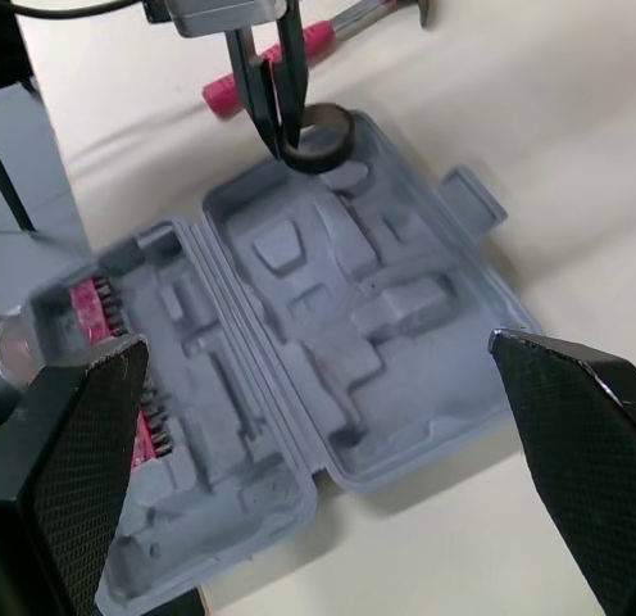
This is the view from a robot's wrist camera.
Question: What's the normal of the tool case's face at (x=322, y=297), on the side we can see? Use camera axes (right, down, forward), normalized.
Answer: (-0.20, -0.39, -0.90)

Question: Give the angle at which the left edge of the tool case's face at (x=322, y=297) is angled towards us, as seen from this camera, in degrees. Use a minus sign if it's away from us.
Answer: -12

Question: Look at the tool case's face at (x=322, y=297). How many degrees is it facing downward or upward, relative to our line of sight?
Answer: Up by 25 degrees.

